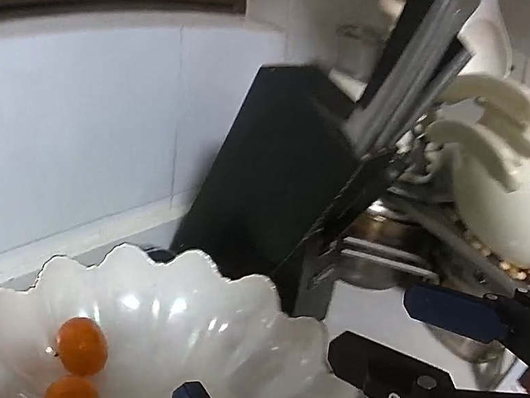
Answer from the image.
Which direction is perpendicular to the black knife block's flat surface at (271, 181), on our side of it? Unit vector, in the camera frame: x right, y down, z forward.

x=-0.61, y=0.20, z=-0.76

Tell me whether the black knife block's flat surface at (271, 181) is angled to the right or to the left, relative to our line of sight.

left

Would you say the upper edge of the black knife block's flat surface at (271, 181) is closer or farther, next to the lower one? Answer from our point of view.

closer

